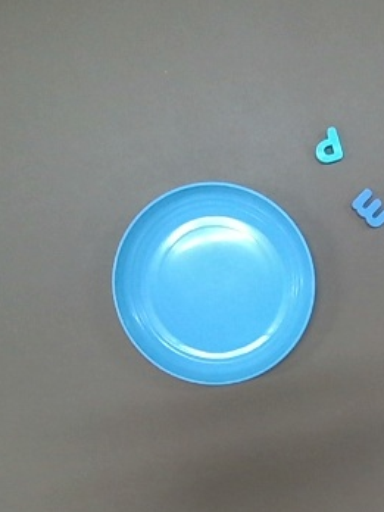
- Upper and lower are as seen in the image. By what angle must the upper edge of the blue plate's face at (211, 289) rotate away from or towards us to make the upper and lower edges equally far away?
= Turn it away from us by 4 degrees
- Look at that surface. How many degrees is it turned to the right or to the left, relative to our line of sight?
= Left by 5 degrees
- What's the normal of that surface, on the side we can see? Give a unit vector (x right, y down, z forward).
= x=-0.12, y=0.02, z=-0.99
